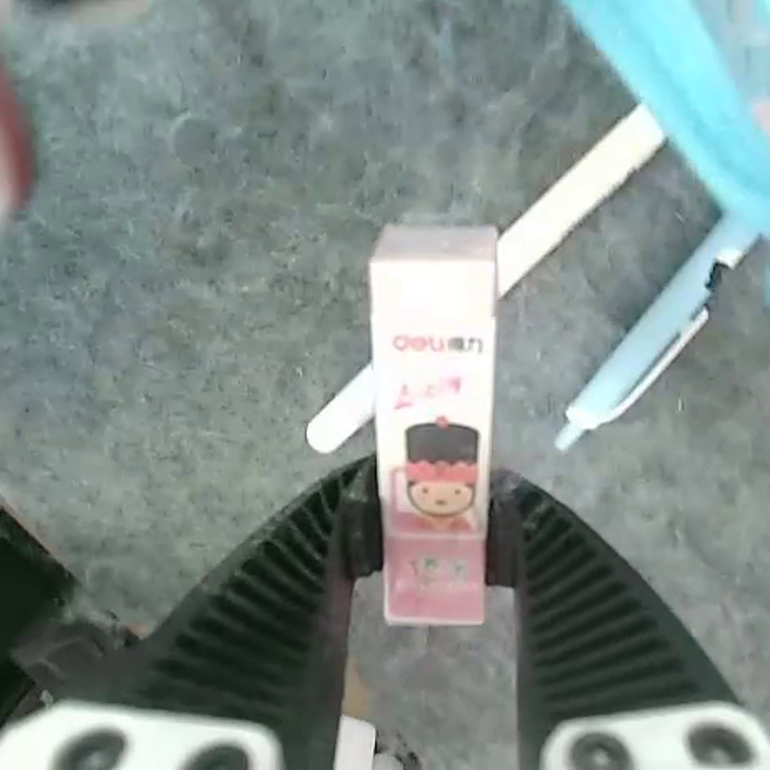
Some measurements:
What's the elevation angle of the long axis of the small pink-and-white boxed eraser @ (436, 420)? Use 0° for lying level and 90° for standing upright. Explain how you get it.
Ends: lower (442, 625); upper (430, 225)
Axis, upper to lower (right, down, forward): x=0.06, y=0.88, z=0.47
Up: x=-0.05, y=0.35, z=-0.94
Result: 8 degrees
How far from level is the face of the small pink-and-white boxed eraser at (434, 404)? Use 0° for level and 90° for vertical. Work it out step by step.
Normal (right, down, forward): x=-0.22, y=0.48, z=-0.85
Up: x=-0.05, y=0.35, z=-0.94
Result: 13 degrees
